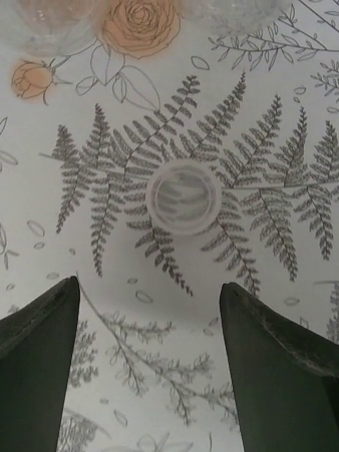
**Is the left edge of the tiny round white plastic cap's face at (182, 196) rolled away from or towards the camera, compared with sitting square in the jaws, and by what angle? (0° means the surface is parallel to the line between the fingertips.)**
3 deg away from the camera

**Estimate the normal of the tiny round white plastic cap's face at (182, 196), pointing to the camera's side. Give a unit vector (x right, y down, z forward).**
[-0.02, 0.00, -1.00]

